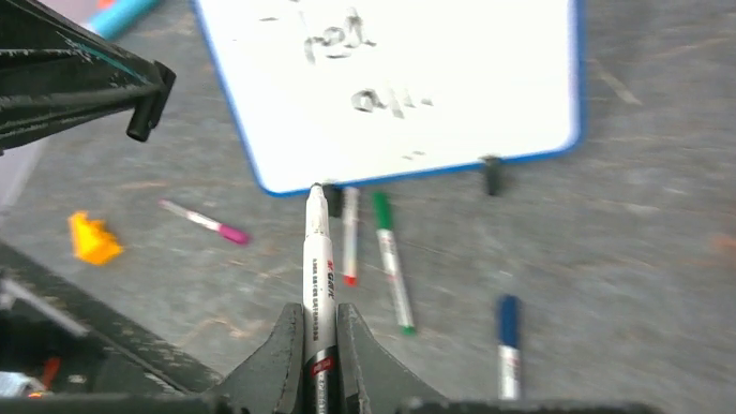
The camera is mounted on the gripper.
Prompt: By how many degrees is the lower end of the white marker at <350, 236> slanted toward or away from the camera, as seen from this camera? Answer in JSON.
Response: {"direction": "toward", "degrees": 18}

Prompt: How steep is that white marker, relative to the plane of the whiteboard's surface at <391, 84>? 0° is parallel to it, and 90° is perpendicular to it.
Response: 46 deg

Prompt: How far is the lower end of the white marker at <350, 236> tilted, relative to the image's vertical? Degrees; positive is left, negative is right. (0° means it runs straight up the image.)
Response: 1

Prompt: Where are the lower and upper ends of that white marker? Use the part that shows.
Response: <350, 285> and <351, 187>

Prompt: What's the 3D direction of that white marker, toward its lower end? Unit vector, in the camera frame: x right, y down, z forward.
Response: [0.00, 0.93, -0.37]

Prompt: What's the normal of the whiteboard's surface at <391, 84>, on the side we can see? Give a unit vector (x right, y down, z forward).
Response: [-0.23, 0.42, -0.88]

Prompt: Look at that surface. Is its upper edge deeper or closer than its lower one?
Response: Closer

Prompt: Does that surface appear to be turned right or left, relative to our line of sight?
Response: Left

